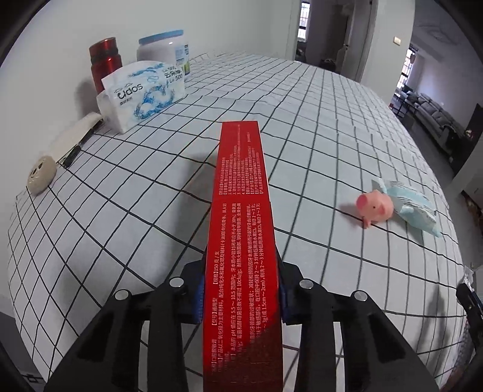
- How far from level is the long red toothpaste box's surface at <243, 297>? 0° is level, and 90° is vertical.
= 7 degrees
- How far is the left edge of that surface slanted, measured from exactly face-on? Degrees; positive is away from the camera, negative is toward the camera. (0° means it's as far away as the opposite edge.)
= 1
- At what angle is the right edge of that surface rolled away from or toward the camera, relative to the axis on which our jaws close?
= 2 degrees toward the camera
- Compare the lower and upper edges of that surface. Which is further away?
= the upper edge
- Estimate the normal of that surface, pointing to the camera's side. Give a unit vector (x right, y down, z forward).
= x=-0.03, y=-0.69, z=-0.72
